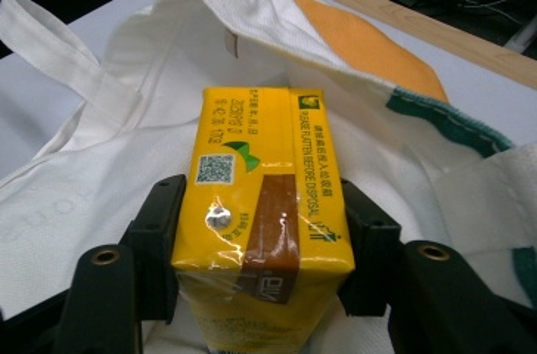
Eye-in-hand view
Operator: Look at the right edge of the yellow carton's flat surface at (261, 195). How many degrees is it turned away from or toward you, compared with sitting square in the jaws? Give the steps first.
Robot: Normal (right, down, forward): x=0.05, y=-0.63, z=-0.78
Line between the fingertips: x=0.99, y=0.01, z=0.14
Result: Toward me by 4 degrees.
